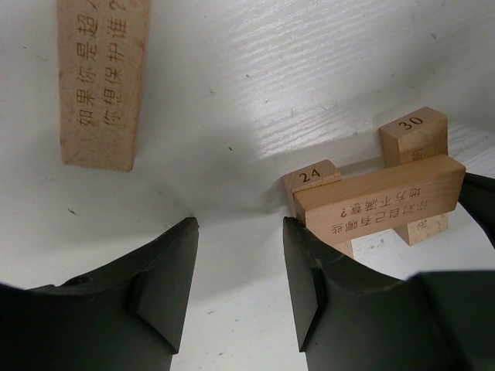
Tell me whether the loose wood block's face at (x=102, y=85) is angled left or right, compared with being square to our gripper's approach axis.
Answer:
Right.
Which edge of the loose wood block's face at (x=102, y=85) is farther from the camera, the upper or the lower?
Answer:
Lower.
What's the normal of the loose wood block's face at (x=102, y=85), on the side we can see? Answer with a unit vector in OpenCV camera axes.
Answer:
(0.19, 0.51, -0.84)
